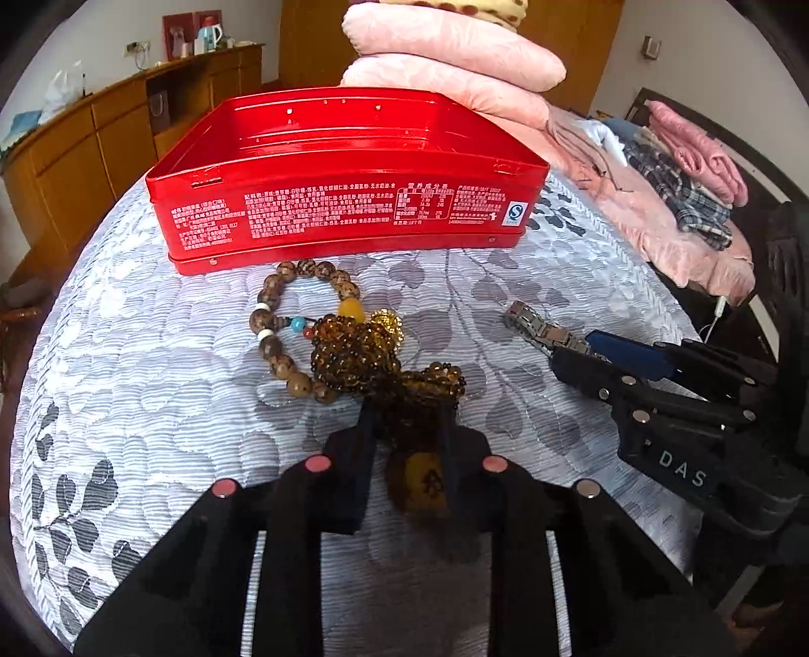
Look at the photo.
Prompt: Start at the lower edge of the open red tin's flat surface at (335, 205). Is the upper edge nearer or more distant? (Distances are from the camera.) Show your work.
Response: Normal (right, down, forward): x=0.26, y=0.78, z=-0.57
Result: nearer

